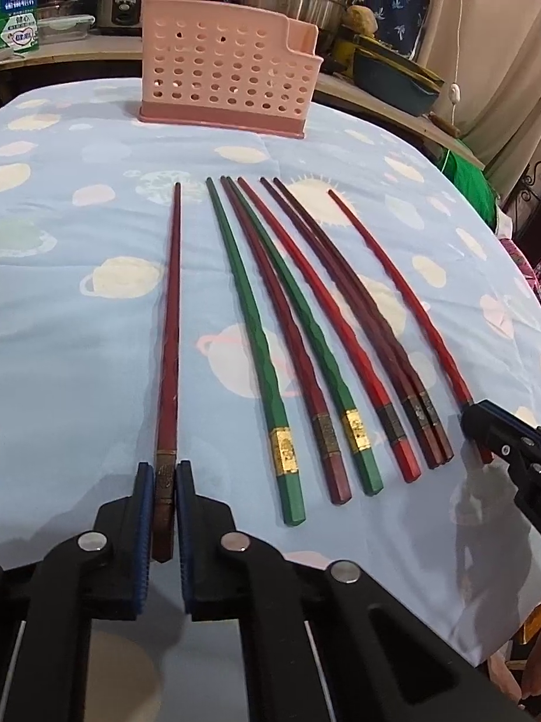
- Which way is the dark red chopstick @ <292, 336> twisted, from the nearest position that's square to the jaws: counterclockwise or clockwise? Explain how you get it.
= Ends: upper <222, 177>; lower <342, 504>
Axis, lower to upper (right, down, forward): x=-0.26, y=-0.84, z=0.47
Fingers: x=-0.29, y=-0.22, z=0.93
Result: counterclockwise
